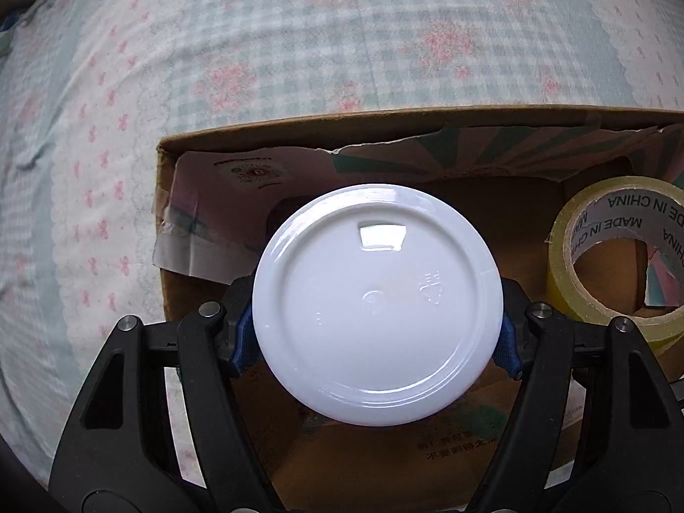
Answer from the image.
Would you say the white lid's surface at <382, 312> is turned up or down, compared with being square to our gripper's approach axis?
Up.
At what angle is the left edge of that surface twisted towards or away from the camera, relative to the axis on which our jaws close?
Away by 1 deg.
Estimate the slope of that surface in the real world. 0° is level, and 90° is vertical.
13 deg.
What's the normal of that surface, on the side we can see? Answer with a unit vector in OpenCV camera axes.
[-0.11, -0.14, -0.98]
